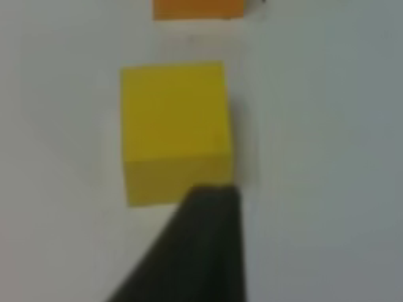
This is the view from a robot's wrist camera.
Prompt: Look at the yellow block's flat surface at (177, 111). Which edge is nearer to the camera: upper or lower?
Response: Lower

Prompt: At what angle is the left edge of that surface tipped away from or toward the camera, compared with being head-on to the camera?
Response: 0°

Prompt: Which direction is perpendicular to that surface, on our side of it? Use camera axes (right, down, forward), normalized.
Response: x=0.03, y=-0.42, z=-0.91

